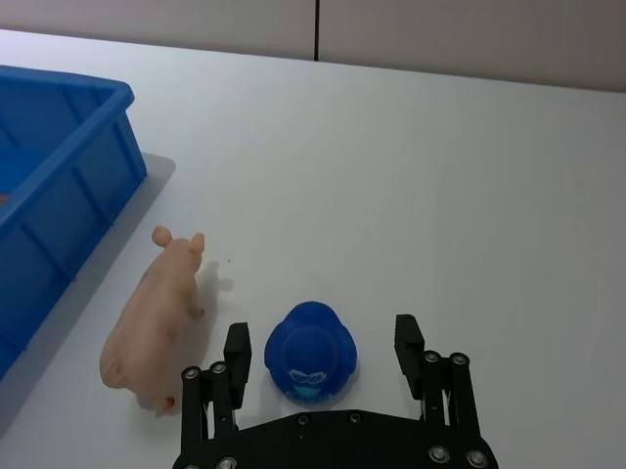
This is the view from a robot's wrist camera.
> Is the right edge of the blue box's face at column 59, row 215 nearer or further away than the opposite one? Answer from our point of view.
Further away.
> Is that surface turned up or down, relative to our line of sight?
Down.
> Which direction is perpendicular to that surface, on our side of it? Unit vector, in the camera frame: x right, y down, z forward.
(0.98, 0.21, -0.03)
